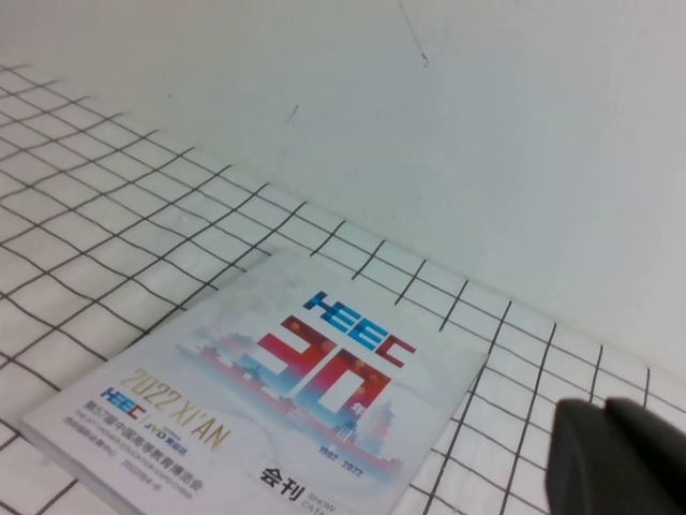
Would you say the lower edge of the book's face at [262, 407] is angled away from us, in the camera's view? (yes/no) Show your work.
Normal (right, down, forward): [0.28, -0.79, -0.54]
Result: No.
